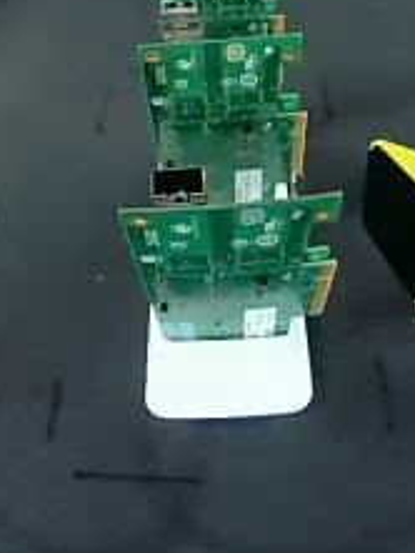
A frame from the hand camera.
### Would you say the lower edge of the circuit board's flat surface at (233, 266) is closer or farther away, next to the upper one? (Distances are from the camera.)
farther away

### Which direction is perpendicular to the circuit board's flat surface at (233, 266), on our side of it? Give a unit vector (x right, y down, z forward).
[0.03, 0.89, -0.45]

